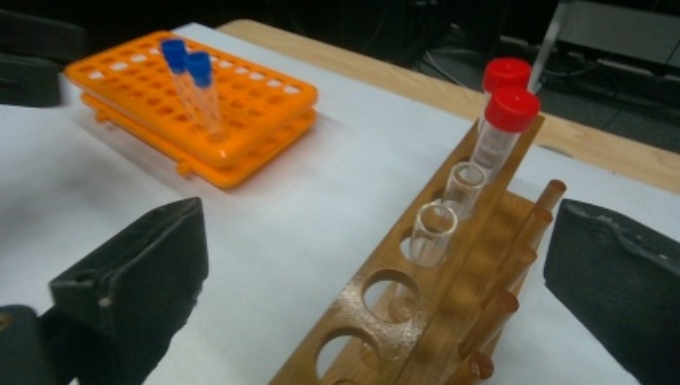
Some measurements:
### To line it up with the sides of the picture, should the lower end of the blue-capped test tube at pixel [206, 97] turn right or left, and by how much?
Turn it 12° left.

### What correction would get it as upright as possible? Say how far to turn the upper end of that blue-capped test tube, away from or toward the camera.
Turn it 5° away from the camera.

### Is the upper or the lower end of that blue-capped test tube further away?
The lower end.

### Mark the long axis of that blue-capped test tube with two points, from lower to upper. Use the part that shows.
[215, 139] and [196, 52]

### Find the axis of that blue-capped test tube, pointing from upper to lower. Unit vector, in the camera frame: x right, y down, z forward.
[-0.10, 0.65, 0.76]

